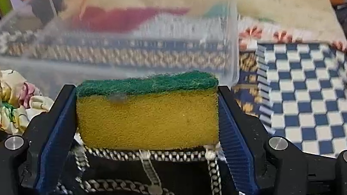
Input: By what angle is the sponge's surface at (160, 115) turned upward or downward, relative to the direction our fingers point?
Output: 25 degrees up
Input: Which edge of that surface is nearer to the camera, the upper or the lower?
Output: Upper
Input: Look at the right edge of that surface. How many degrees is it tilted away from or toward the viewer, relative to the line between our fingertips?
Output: 2 degrees toward
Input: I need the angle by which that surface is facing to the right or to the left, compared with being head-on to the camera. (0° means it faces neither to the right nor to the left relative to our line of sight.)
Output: 2 degrees right
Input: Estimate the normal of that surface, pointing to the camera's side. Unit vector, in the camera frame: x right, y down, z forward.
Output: (0.09, 0.09, -0.99)
